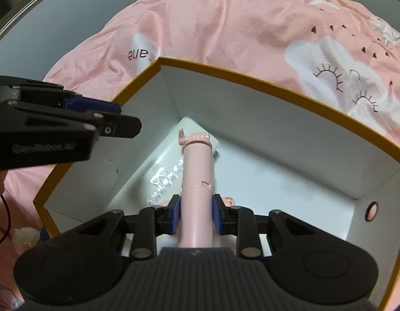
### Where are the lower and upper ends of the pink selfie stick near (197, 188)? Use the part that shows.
(194, 248) and (200, 129)

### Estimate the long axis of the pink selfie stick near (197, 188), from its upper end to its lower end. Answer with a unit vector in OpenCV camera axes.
x=-0.03, y=0.77, z=-0.63

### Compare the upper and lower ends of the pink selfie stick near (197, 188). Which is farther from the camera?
The upper end.

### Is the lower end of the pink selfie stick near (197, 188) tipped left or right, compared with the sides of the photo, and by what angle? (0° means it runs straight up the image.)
3° left.

